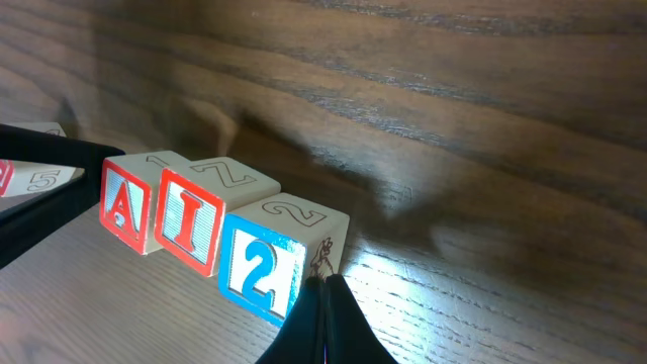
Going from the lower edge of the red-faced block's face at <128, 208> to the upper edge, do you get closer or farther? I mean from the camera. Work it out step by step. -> Normal (right, down, forward): x=-0.48, y=0.13, z=-0.87
Result: closer
